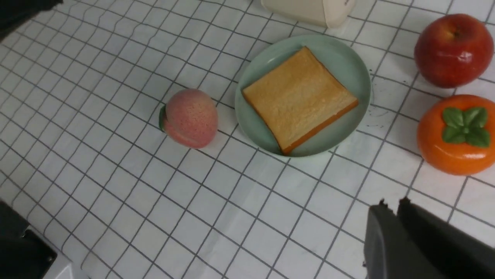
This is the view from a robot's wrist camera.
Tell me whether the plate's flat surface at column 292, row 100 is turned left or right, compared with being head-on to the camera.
left

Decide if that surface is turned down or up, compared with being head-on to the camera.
up

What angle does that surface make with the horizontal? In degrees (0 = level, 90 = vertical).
6°

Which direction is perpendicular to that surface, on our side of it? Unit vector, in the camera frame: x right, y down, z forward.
(-0.27, -0.48, -0.83)

